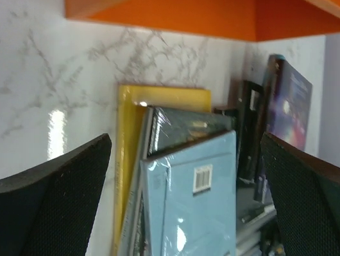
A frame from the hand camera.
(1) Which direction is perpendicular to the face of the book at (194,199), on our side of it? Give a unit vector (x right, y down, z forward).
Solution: x=0.67, y=0.13, z=-0.73
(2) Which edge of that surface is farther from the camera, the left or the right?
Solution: Right.
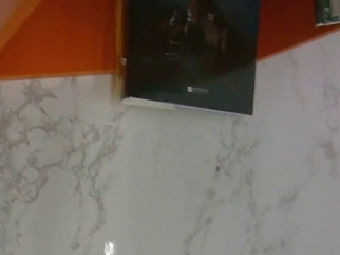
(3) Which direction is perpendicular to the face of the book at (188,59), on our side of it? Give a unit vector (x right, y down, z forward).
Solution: x=0.63, y=-0.15, z=-0.76
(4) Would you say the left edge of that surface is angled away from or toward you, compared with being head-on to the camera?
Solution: Toward.
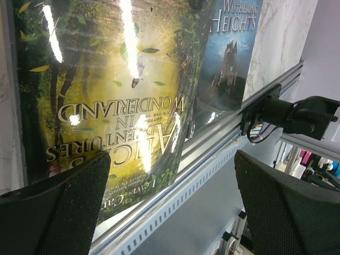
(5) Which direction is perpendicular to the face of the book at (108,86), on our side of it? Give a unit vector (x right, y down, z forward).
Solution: x=0.72, y=0.37, z=-0.59
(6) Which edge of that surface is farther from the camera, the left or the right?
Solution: Right.
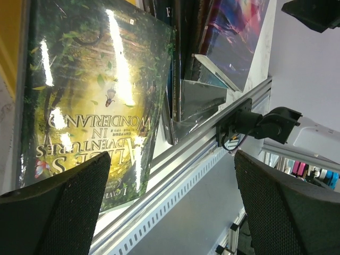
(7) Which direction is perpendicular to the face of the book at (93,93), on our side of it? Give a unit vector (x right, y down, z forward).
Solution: x=0.76, y=0.26, z=-0.60
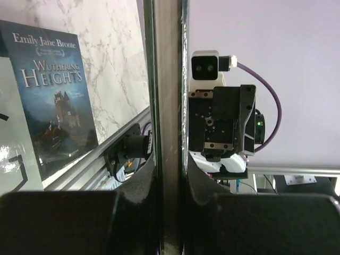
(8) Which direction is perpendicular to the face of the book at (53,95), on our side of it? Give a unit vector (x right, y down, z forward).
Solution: x=0.96, y=-0.02, z=-0.28
